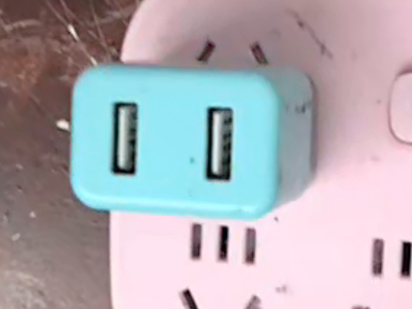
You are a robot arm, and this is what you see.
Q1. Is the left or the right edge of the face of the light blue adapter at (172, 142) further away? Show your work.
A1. Normal (right, down, forward): [-0.25, 0.08, -0.96]
Result: Left

